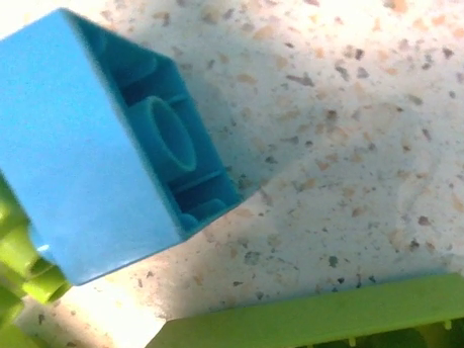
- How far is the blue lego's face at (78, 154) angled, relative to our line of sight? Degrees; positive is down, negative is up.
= 4
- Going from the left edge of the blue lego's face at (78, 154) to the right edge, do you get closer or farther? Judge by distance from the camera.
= Closer.
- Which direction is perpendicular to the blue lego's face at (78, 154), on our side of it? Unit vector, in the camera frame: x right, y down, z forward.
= [-0.23, 0.08, -0.97]
